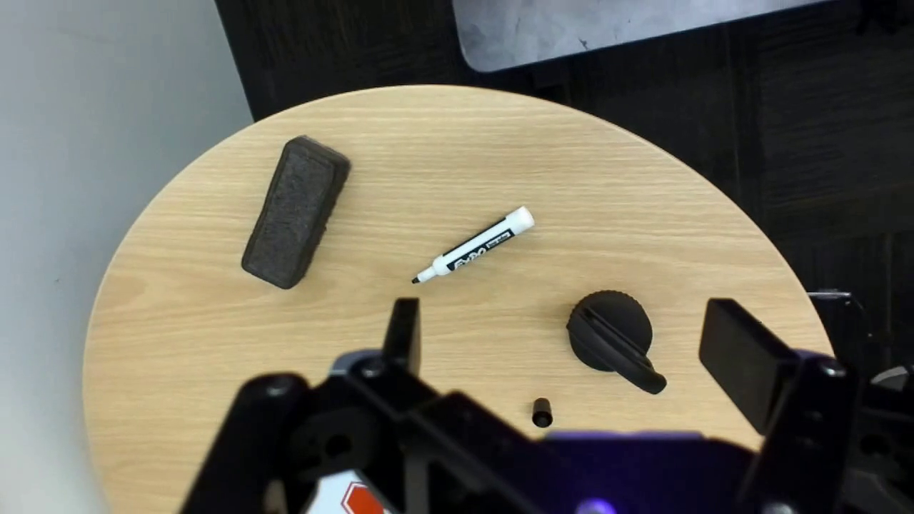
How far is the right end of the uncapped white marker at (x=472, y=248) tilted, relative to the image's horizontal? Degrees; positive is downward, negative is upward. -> -30
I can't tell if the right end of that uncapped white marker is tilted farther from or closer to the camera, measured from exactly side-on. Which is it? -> Closer
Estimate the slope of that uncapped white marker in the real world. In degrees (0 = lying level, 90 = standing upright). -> 3 degrees
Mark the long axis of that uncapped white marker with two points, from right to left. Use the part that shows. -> (x=531, y=214) and (x=413, y=283)
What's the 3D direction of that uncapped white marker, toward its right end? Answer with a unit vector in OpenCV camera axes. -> (0.82, -0.48, -0.31)
